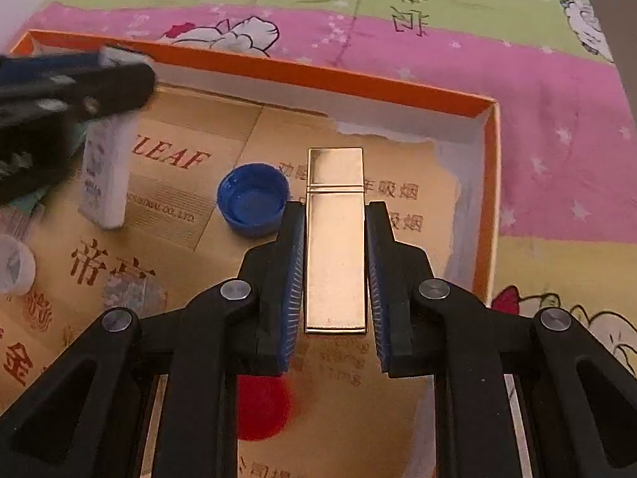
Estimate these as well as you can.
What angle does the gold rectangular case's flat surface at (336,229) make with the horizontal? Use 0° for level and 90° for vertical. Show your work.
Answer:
Normal (right, down, forward): x=-0.07, y=-0.34, z=-0.94
Up: x=-0.05, y=-0.34, z=-0.94
Result: 1 degree
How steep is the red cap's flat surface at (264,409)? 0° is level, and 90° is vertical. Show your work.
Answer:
Normal (right, down, forward): x=-0.12, y=-0.19, z=-0.97
Up: x=-0.05, y=-0.34, z=-0.94
Result: 10 degrees
